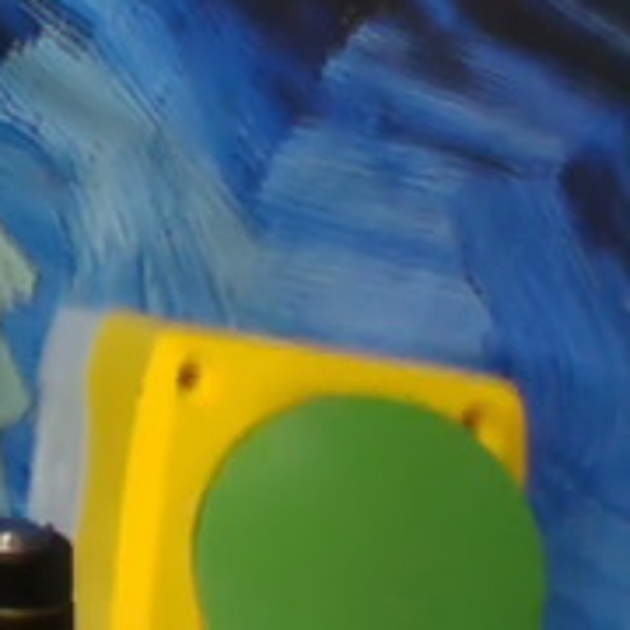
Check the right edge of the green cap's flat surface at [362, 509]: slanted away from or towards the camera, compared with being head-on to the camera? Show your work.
Normal (right, down, forward): (0.39, 0.05, -0.92)
Result: away

